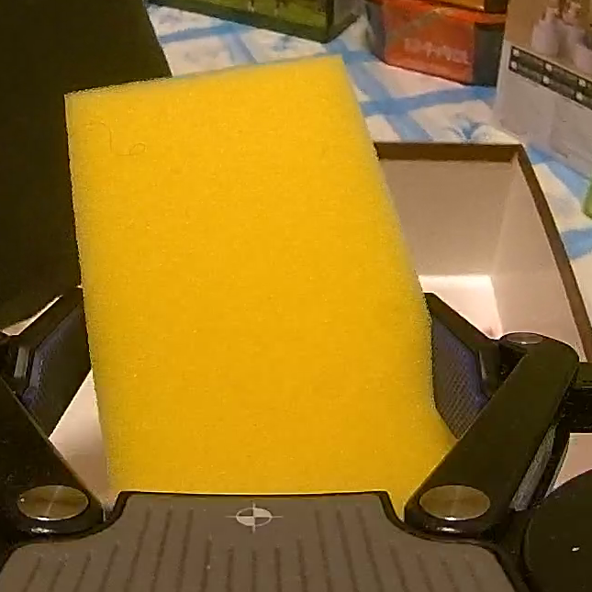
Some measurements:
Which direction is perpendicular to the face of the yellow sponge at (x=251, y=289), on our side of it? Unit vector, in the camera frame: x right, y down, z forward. (0.08, -0.34, -0.94)
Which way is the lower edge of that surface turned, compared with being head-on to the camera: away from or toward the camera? toward
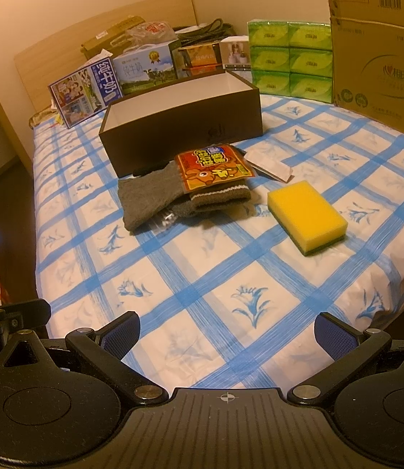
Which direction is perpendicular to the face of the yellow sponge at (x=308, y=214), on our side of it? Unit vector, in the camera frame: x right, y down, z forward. (-0.24, -0.65, -0.72)
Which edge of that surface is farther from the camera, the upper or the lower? the upper edge
